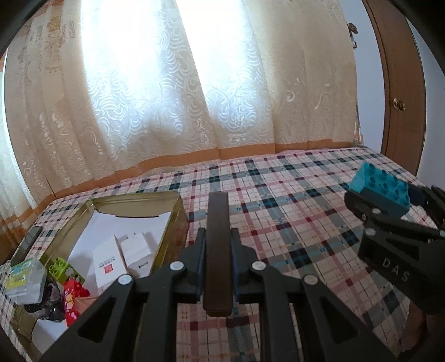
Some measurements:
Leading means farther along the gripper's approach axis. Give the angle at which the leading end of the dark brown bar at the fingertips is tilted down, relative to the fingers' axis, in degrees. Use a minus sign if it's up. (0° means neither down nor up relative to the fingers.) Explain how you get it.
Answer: Ends: upper column 219, row 192; lower column 217, row 316
Axis, lower to upper (right, down, forward): (-0.01, -0.58, 0.81)
Fingers: (-0.04, -0.21, 0.98)
Result: -23
